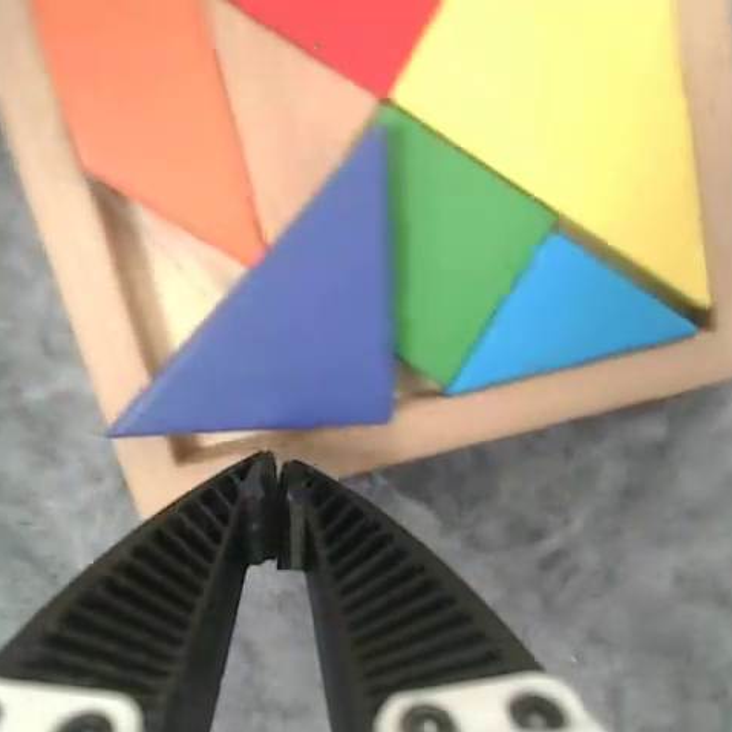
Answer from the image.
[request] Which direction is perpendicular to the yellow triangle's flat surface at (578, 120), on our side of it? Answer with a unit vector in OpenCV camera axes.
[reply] x=0.13, y=0.23, z=-0.96
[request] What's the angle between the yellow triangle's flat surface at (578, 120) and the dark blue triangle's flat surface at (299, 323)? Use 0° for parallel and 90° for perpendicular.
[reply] 3 deg.
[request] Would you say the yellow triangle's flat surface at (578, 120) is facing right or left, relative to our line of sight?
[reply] Right.
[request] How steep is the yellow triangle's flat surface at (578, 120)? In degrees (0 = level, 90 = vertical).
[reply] 2 deg.
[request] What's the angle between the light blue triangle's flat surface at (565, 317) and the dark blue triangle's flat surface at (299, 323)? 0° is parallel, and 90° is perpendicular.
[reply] 3 deg.
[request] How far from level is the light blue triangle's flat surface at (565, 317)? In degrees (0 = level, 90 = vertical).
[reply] 2 deg.
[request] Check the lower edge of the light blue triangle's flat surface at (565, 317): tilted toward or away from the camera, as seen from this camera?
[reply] Away.
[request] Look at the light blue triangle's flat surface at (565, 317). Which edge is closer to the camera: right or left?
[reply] The left edge.
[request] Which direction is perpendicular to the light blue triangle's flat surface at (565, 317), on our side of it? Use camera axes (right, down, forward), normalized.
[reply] x=0.13, y=0.22, z=-0.97
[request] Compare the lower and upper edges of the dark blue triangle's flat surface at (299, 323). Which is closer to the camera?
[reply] The upper edge.
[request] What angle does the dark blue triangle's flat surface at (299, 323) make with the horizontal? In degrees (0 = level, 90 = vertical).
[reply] 3 deg.
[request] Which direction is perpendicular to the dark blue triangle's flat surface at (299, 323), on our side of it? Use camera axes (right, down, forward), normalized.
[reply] x=0.19, y=0.23, z=-0.96
